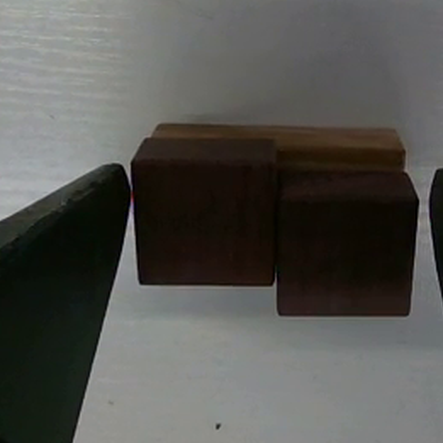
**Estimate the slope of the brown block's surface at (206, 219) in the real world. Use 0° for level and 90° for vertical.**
4°

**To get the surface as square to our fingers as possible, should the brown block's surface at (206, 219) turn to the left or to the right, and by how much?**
turn it to the left by 5°

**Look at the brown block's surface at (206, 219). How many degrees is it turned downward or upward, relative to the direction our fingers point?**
upward by 36°

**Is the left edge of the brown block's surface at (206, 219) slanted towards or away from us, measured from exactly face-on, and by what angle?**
away from us by 5°

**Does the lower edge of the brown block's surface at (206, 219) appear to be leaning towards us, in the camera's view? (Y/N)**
N

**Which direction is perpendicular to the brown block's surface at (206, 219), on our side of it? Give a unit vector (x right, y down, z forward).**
[-0.05, 0.42, -0.91]

